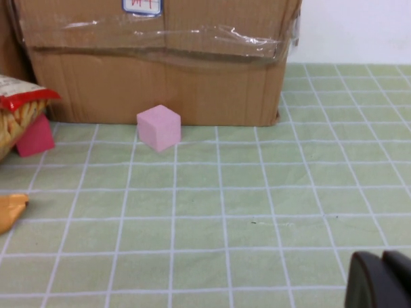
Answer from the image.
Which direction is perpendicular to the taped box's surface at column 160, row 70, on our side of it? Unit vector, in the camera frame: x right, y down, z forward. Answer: [0.00, 0.71, -0.71]
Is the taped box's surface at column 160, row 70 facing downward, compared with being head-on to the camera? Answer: yes
